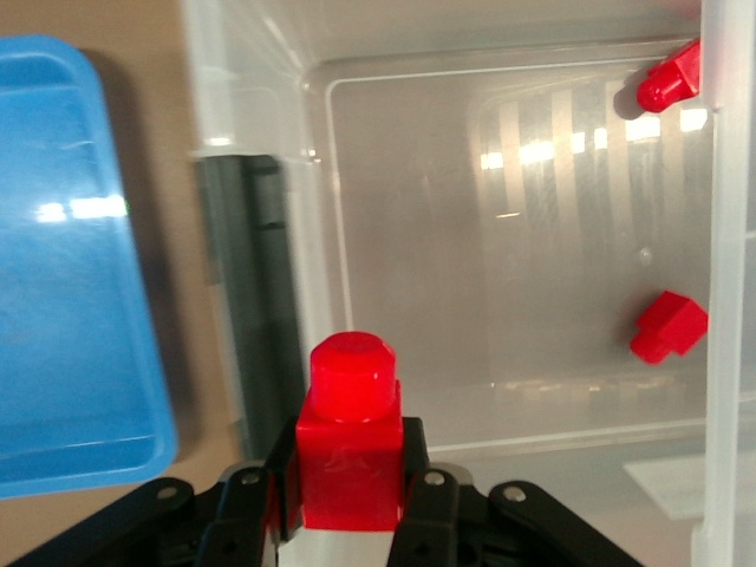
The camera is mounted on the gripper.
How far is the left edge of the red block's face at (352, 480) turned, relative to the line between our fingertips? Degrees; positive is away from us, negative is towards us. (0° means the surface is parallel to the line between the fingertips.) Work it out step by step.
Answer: Normal (right, down, forward): x=-0.10, y=0.16, z=-0.98
Line between the fingertips: x=1.00, y=-0.02, z=-0.01
Result: 6
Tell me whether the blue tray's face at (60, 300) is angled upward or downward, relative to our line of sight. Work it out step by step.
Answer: Normal (right, down, forward): x=0.02, y=0.19, z=-0.98
Result: Down
